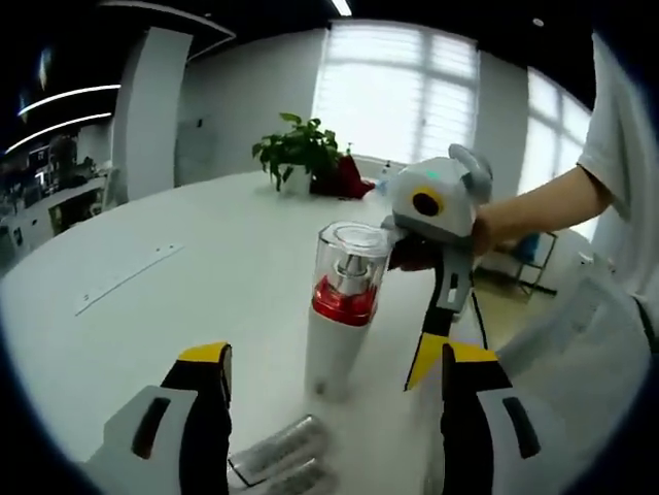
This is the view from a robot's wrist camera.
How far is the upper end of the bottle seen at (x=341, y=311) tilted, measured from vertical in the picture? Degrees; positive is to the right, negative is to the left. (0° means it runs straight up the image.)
12
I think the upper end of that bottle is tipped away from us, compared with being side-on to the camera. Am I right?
no
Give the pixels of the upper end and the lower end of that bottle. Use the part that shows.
(x=359, y=223) and (x=320, y=398)
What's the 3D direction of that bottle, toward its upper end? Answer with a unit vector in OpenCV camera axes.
(0.14, -0.91, -0.39)
